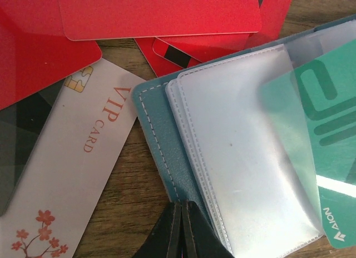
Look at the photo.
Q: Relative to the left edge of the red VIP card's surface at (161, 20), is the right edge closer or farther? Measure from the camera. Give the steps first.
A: Normal (right, down, forward): (0.25, 0.00, -0.97)
Result: farther
